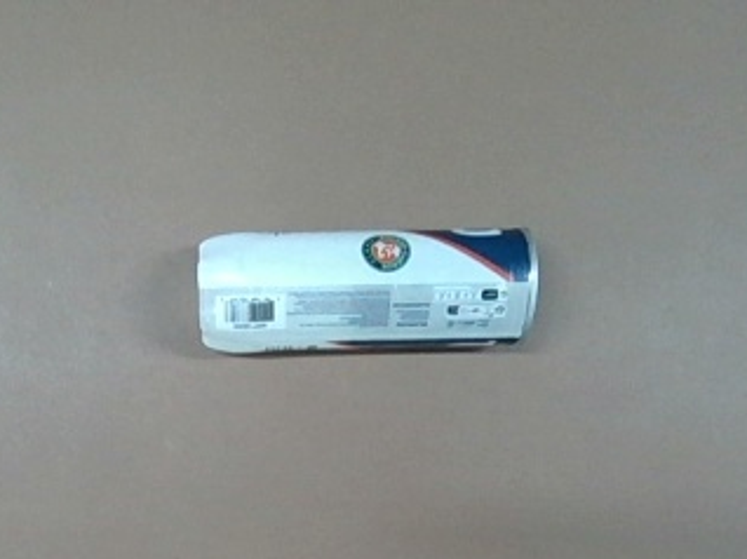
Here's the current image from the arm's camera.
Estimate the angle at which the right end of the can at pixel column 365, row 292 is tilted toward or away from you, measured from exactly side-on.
away from me by 7°

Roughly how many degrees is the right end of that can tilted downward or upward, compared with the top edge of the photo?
0°

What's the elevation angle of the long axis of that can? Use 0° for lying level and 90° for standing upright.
0°

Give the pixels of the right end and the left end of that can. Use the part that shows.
column 537, row 292 and column 198, row 292

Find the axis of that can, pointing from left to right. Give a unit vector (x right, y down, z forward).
[0.99, 0.02, 0.12]

